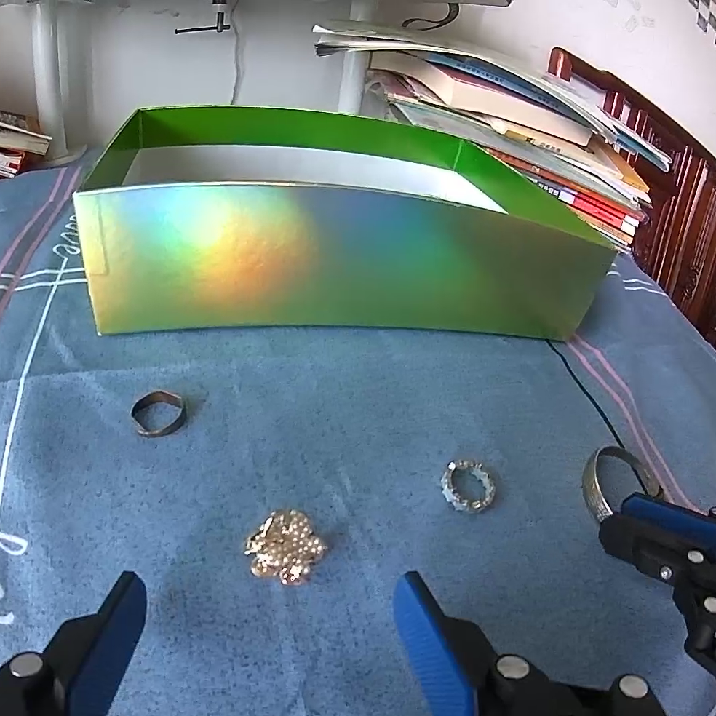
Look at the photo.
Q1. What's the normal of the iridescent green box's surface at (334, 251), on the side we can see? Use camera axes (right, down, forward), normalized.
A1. [0.26, 0.68, -0.69]

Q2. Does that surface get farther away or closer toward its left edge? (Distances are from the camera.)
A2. Closer.

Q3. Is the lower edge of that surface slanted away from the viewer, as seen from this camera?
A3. Yes.

